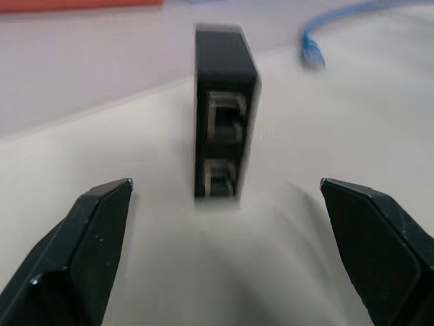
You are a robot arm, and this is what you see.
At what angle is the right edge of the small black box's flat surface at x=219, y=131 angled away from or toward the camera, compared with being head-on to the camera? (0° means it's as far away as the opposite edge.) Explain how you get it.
Normal (right, down, forward): (0.05, 0.69, -0.72)
Result: away from the camera by 4 degrees
